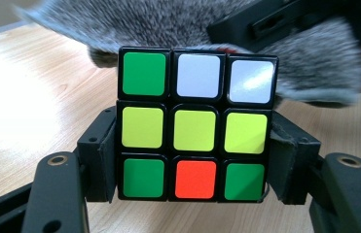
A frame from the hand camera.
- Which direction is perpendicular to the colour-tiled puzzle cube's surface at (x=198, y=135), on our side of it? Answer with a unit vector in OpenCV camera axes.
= x=0.04, y=0.12, z=-0.99
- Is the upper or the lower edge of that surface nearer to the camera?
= the upper edge
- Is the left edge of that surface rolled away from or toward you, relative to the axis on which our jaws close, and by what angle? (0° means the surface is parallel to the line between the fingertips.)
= 2 deg away from me
